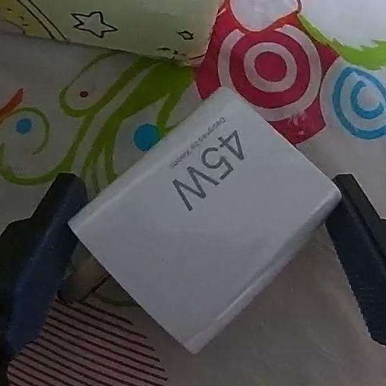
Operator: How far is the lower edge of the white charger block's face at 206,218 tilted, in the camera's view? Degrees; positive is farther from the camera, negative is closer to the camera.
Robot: -6
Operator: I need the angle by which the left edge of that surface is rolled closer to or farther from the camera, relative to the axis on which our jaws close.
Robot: closer to the camera by 3°
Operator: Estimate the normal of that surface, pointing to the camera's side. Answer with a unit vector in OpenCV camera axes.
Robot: x=0.03, y=-0.16, z=-0.99
